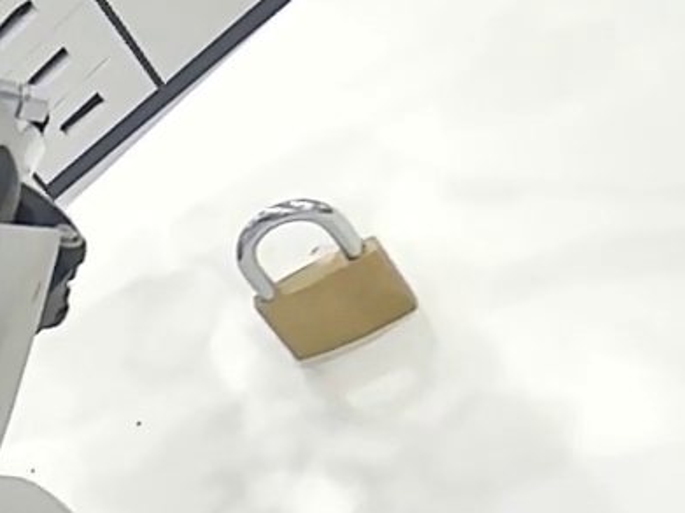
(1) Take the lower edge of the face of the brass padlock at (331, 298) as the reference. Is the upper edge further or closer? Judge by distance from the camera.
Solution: Closer.
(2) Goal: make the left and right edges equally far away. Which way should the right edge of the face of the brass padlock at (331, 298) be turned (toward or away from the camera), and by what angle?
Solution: Turn it toward the camera by 1°.
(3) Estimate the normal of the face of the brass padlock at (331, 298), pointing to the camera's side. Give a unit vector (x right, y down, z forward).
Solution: x=0.03, y=0.46, z=-0.89
